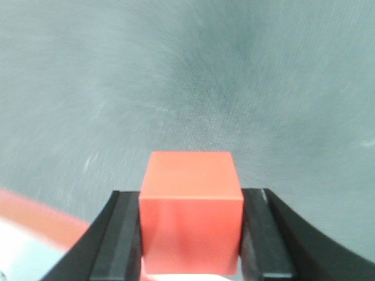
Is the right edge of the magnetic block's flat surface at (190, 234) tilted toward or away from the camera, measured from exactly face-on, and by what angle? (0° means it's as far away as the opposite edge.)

Away from the camera by 1°

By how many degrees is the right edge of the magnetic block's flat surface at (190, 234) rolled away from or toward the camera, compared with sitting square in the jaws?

0°

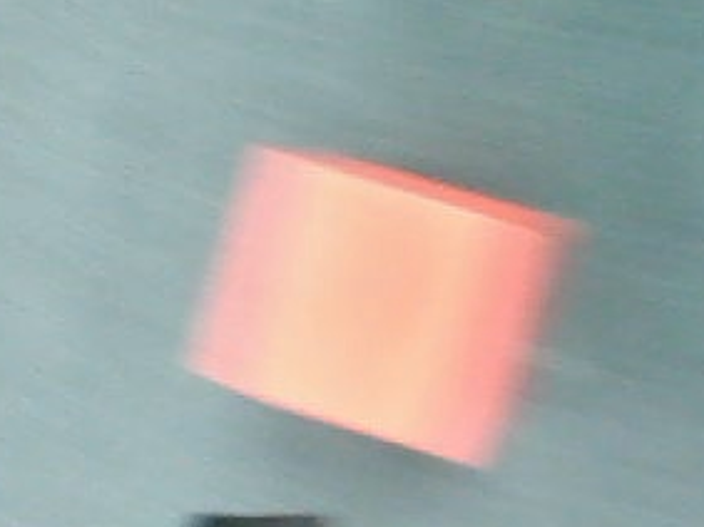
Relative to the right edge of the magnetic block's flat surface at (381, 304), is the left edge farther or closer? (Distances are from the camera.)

Farther

